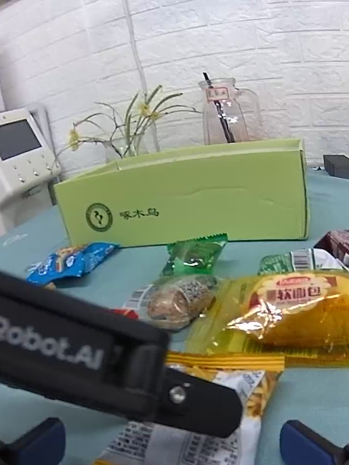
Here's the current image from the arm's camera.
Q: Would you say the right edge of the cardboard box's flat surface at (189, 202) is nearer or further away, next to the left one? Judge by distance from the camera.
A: nearer
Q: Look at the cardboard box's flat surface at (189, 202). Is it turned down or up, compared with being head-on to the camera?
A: down
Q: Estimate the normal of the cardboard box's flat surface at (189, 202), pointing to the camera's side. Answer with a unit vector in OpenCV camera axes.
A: x=-0.33, y=0.34, z=-0.88
